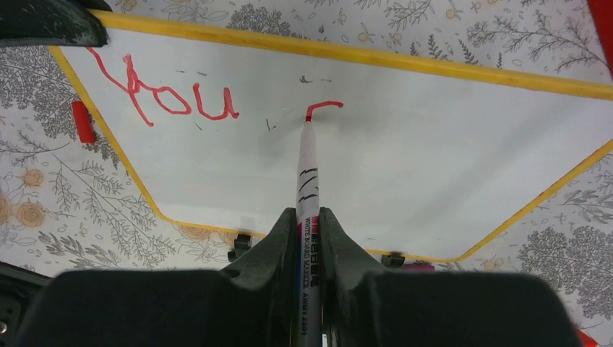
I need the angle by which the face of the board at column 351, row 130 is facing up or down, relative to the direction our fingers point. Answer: 5 degrees down
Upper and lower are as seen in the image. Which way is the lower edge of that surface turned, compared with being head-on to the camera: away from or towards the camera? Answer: Away from the camera
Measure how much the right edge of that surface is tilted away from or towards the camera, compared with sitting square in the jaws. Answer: 6 degrees towards the camera
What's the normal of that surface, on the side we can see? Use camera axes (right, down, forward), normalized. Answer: (-0.11, 0.81, -0.58)
